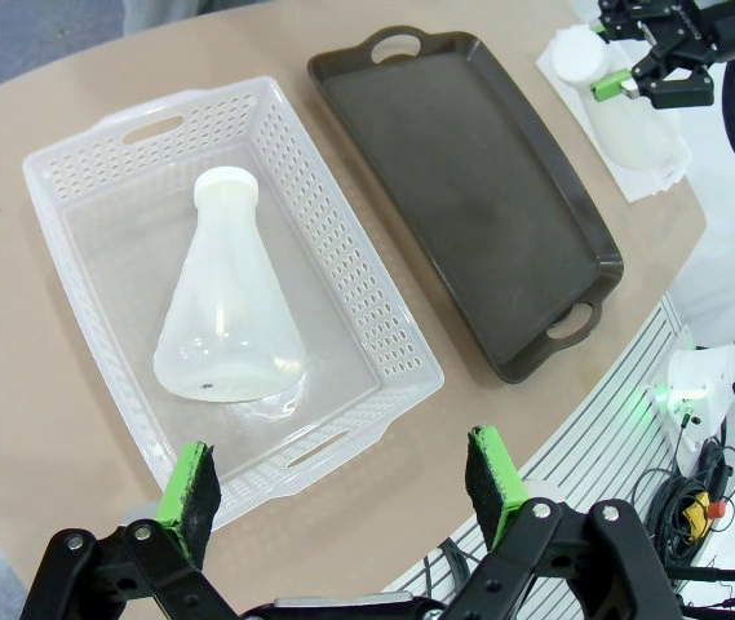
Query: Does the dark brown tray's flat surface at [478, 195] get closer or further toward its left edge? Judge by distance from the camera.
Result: closer
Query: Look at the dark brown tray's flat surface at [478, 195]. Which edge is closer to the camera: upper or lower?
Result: lower
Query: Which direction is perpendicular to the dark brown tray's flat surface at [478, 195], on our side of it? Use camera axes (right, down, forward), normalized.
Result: x=0.39, y=-0.23, z=-0.89
